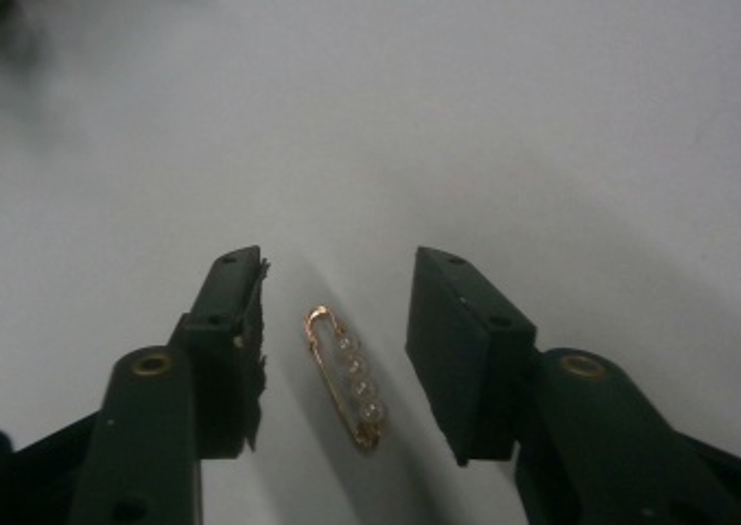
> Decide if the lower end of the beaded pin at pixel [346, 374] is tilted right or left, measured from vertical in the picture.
Right.
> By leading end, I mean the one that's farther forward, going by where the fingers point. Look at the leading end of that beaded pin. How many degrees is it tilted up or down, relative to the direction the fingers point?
35 degrees up.
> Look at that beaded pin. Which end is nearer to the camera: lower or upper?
Lower.
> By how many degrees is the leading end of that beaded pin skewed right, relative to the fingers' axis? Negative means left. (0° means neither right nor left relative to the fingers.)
-22
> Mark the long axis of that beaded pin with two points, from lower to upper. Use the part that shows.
[377, 447] and [316, 307]
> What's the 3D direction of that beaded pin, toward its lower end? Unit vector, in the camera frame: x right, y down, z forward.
(0.41, 0.75, -0.51)
